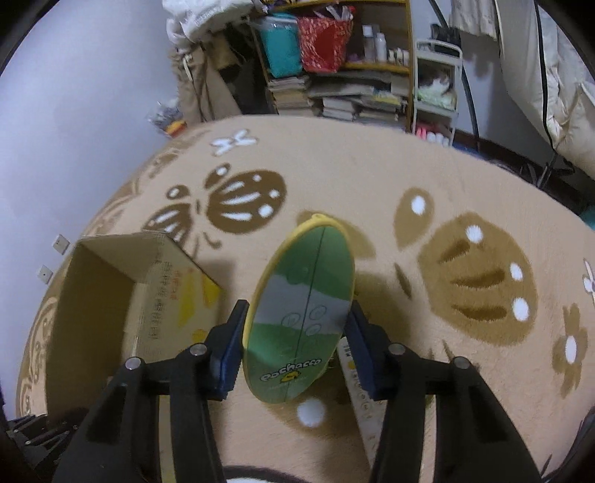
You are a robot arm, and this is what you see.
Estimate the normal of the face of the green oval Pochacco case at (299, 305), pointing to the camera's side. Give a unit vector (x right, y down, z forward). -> [0.45, 0.33, -0.83]
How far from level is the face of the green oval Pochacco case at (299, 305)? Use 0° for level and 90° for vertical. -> 66 deg.
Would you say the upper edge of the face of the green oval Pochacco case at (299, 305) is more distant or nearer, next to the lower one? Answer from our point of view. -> Nearer.
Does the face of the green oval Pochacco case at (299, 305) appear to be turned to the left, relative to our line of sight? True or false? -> False.
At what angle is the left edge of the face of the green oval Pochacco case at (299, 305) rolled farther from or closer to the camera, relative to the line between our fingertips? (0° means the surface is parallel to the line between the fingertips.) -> 26 deg closer.
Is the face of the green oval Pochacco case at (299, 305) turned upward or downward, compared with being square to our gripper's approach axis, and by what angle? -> 8 deg down.
